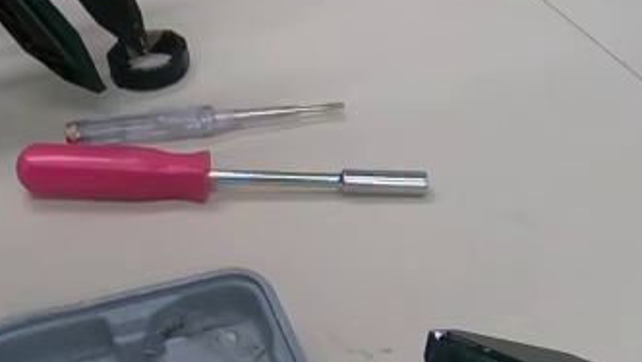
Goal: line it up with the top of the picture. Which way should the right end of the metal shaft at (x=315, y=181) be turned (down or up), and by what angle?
turn it 2 degrees up
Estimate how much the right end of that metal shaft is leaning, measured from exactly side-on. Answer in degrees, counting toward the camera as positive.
5
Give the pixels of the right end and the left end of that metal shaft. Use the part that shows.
(x=428, y=184) and (x=209, y=178)
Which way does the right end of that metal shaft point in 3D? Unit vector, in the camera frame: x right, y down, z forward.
[1.00, 0.05, -0.08]
